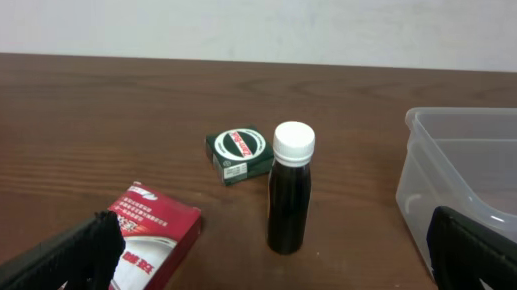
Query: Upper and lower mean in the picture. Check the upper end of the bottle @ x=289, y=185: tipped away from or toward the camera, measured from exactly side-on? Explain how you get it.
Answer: Ends: upper x=297, y=122; lower x=280, y=253
Axis, lower to upper (right, down, forward): x=0.06, y=-0.86, z=-0.51
Result: Toward.
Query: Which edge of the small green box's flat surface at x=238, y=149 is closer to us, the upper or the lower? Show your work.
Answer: Normal (right, down, forward): x=0.06, y=-0.73, z=-0.68
Result: Lower.
